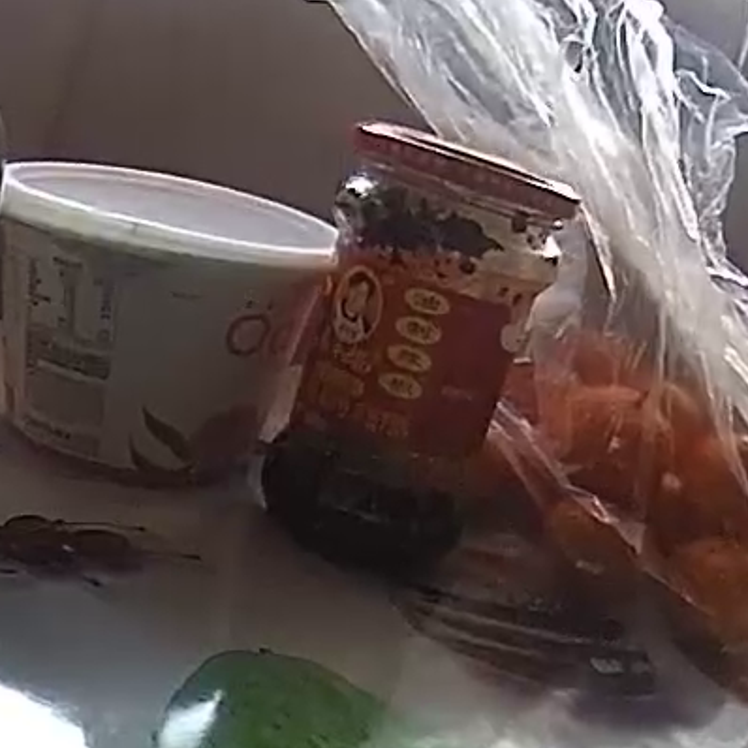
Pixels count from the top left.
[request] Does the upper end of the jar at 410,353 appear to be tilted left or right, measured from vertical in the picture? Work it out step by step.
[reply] Ends: upper 473,149; lower 343,561
Result: Right
